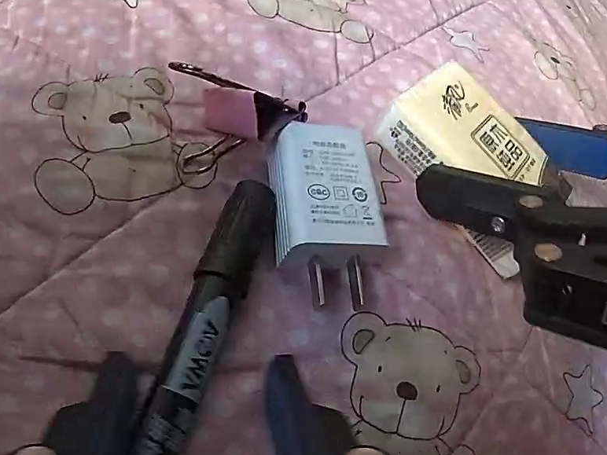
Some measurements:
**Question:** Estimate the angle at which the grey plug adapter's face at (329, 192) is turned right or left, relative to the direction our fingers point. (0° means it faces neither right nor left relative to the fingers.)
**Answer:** right by 6°

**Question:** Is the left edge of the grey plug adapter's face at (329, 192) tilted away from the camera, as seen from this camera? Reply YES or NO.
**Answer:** NO

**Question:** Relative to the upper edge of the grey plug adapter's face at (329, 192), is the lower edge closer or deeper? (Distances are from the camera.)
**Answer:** closer

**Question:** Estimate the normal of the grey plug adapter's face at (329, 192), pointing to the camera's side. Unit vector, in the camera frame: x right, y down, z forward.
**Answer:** x=0.28, y=-0.45, z=-0.85

